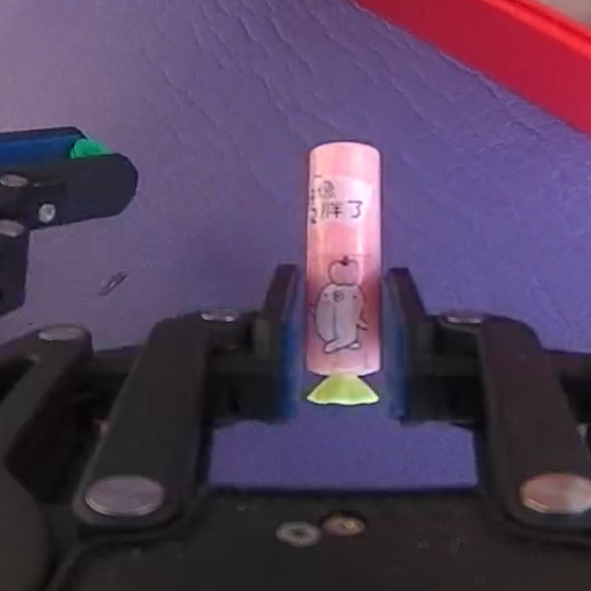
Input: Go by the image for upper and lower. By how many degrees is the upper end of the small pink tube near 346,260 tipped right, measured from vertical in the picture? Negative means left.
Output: 1
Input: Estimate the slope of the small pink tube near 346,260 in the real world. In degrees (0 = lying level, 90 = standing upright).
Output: 9 degrees.
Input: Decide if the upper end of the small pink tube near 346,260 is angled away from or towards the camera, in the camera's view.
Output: Away from the camera.
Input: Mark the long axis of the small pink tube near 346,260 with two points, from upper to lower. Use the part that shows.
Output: 347,143 and 344,377
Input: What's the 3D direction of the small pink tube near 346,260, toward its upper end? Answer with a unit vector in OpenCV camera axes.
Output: (0.04, -0.95, 0.31)
